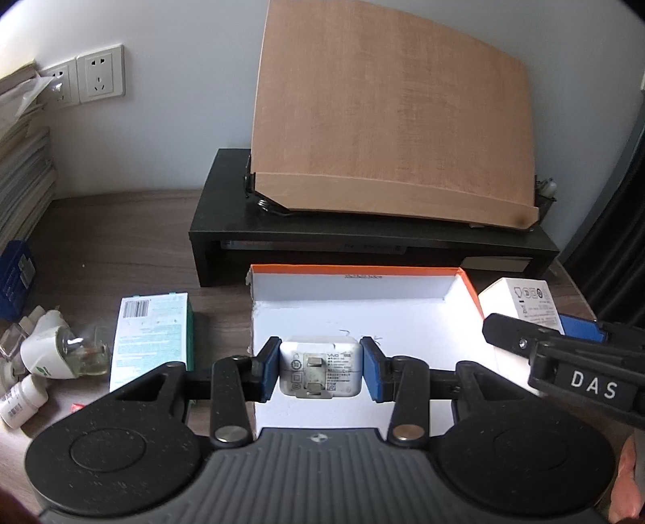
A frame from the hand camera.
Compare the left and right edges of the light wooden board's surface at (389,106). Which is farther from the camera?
the right edge
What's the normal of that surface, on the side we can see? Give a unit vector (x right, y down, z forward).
[0.19, 0.18, -0.97]
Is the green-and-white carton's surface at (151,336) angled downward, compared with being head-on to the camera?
no
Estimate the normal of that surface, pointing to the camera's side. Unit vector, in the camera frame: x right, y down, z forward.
[0.15, -0.71, -0.69]
